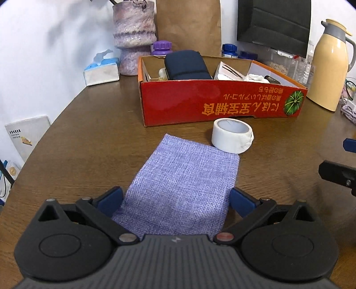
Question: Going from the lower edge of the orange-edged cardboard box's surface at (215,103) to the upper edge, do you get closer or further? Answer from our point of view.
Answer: Closer.

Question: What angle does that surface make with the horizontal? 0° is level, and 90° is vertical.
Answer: 87°.

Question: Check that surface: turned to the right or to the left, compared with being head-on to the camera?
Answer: Right.

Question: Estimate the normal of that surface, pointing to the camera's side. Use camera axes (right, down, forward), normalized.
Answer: x=0.20, y=0.67, z=-0.72

